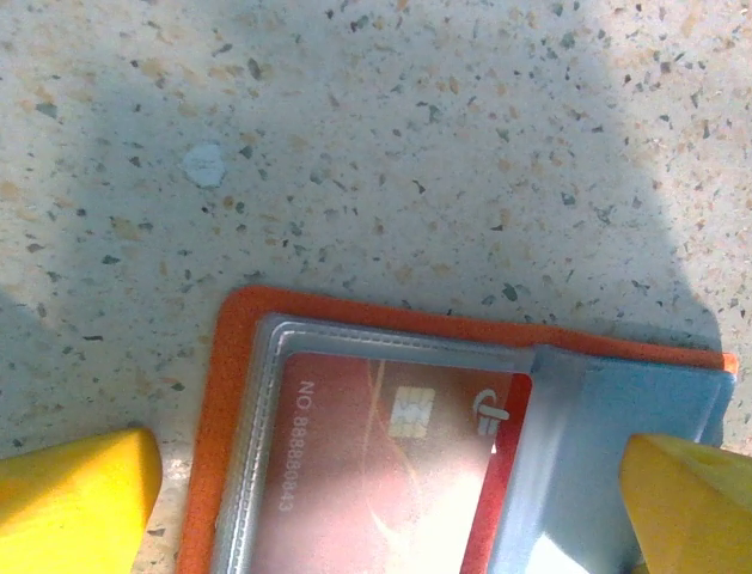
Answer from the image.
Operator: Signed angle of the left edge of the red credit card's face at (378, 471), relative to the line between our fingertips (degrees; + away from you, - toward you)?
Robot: -20
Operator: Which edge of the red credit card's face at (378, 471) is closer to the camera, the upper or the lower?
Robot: Upper
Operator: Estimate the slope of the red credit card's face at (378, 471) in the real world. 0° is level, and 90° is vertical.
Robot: 3 degrees
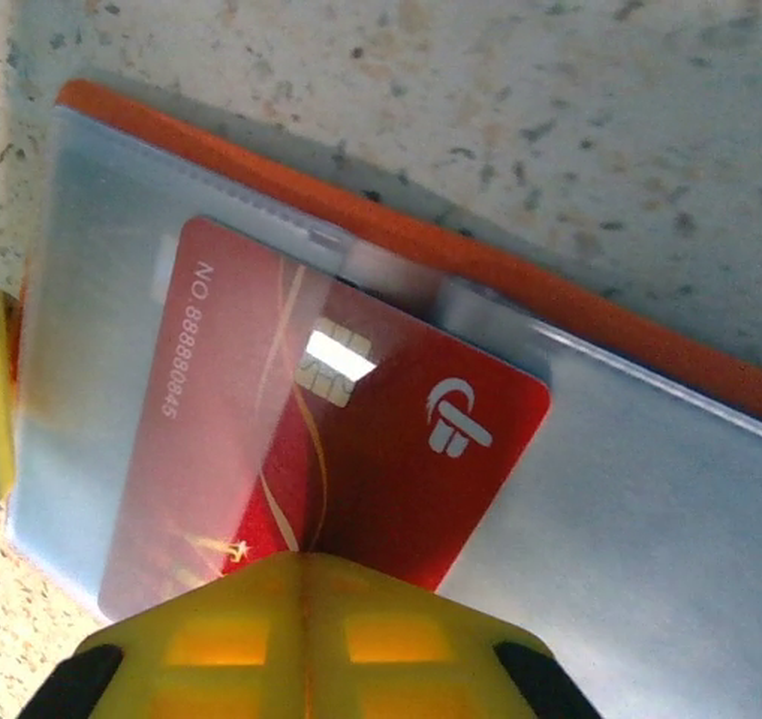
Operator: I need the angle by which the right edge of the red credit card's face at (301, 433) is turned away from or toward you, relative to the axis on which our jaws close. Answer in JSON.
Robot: {"direction": "toward", "degrees": 25}
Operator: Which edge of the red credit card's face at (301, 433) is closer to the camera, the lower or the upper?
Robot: Upper
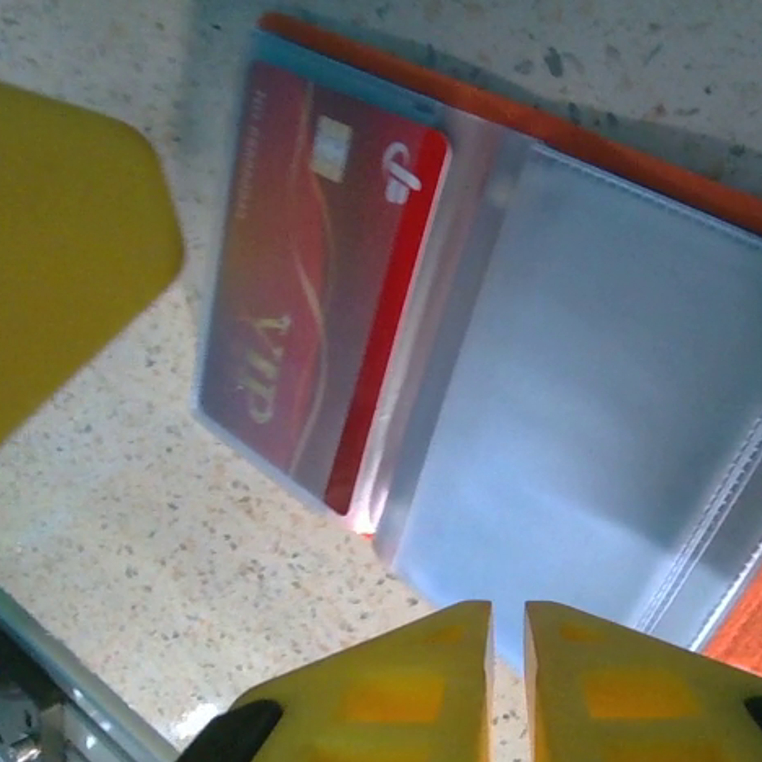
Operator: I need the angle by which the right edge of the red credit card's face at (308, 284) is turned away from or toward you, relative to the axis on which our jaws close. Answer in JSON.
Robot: {"direction": "toward", "degrees": 30}
